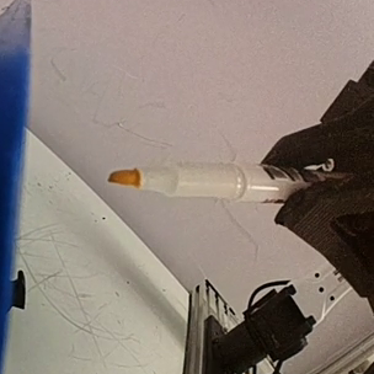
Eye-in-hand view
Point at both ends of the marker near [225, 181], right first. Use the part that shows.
[341, 185] and [109, 183]

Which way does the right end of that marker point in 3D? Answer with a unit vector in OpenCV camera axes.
(0.83, -0.03, 0.55)

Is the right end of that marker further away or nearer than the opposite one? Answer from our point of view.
further away

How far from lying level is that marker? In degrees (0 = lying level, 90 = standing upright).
34 degrees

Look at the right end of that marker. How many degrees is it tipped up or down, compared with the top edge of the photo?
down by 1 degree

